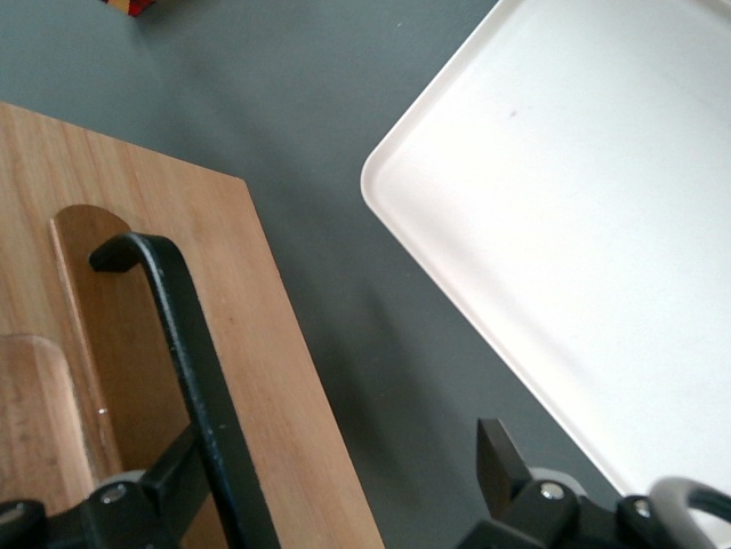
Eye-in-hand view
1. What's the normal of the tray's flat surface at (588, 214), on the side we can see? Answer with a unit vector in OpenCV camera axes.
(-0.46, -0.01, -0.89)
